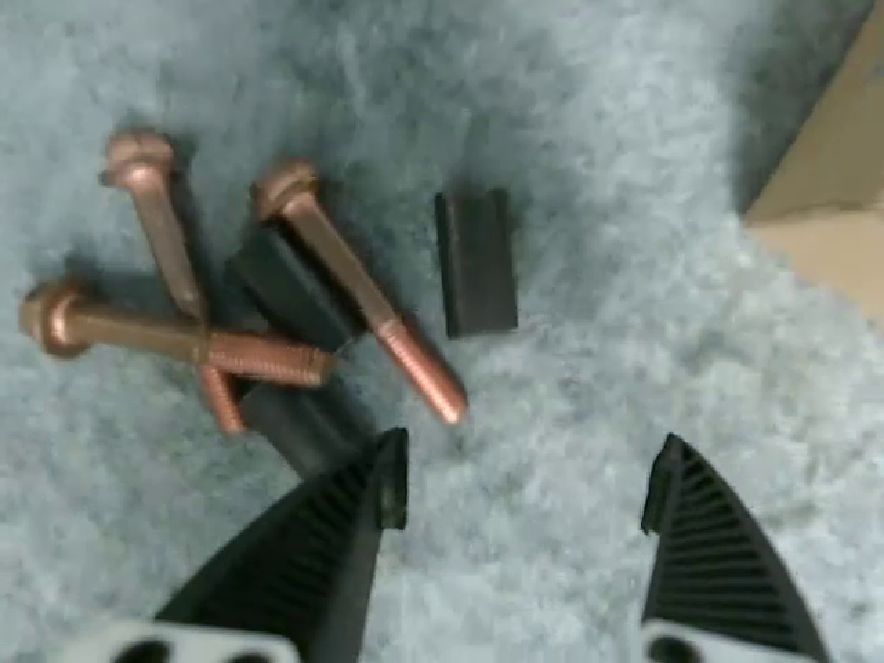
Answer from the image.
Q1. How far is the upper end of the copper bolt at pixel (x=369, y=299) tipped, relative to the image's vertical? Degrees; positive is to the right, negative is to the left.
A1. -37

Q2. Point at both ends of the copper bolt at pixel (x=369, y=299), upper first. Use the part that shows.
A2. (x=270, y=170) and (x=460, y=419)

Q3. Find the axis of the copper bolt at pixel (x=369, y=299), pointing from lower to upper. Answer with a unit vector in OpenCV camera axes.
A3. (-0.60, -0.80, -0.09)

